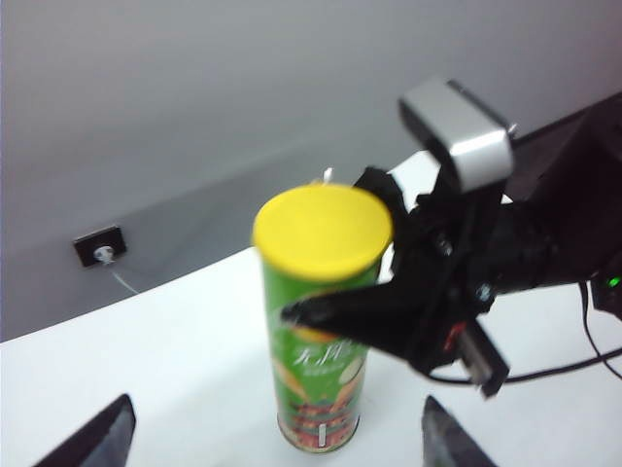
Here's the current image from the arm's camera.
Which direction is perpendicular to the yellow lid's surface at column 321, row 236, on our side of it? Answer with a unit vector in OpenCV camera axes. [-0.09, -0.69, -0.71]
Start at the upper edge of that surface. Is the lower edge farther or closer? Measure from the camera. closer
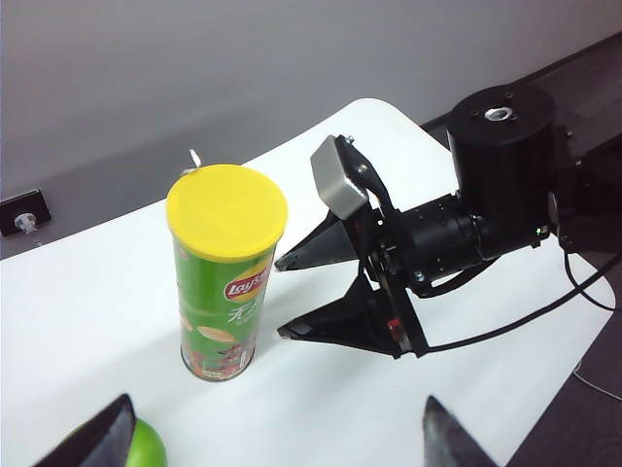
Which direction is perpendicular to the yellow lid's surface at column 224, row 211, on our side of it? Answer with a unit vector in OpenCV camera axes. [0.19, -0.54, -0.82]
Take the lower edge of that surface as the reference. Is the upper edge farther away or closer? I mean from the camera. farther away
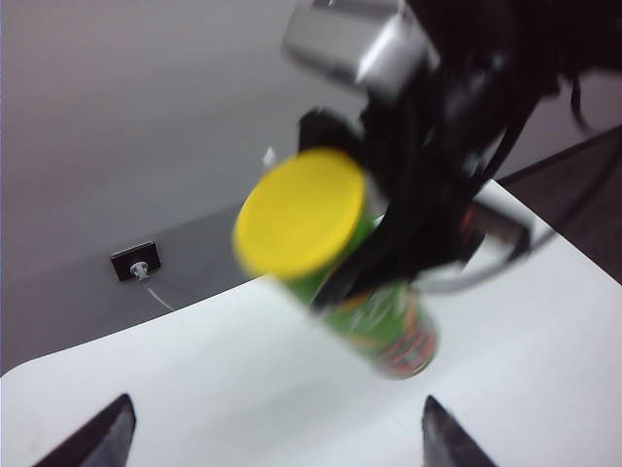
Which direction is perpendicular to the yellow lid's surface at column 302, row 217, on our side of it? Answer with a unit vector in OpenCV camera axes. [-0.38, -0.47, -0.80]
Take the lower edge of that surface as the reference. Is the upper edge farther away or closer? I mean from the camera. farther away
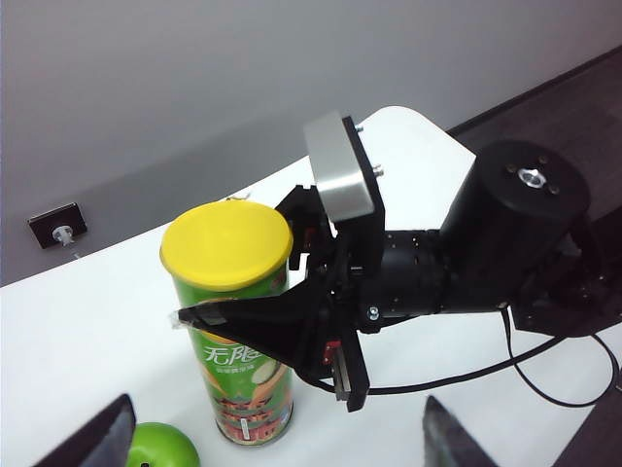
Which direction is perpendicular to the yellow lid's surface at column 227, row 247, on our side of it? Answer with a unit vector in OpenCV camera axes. [0.12, -0.68, -0.72]
